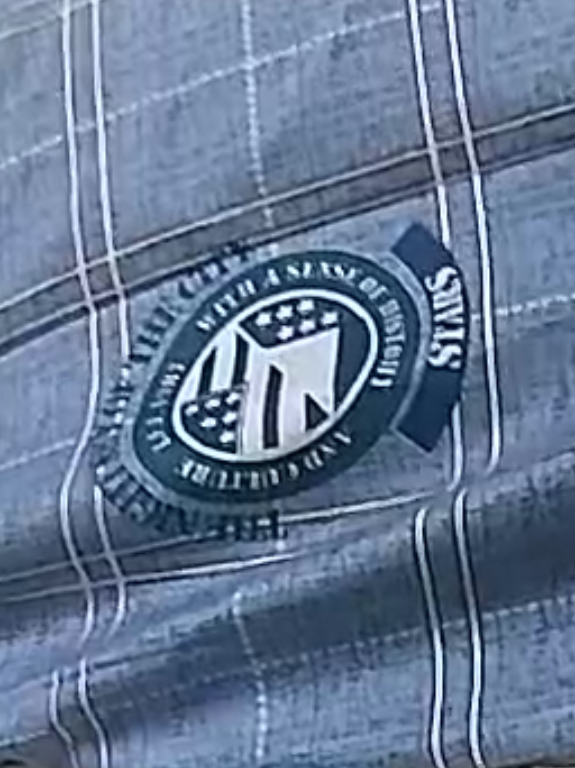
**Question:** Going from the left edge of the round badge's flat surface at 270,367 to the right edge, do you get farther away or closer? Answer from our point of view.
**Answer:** closer

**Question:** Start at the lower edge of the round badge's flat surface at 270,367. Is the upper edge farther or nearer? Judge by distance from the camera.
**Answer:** farther

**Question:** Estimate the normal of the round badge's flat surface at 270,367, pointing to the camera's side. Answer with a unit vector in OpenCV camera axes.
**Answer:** x=-0.38, y=-0.59, z=-0.71

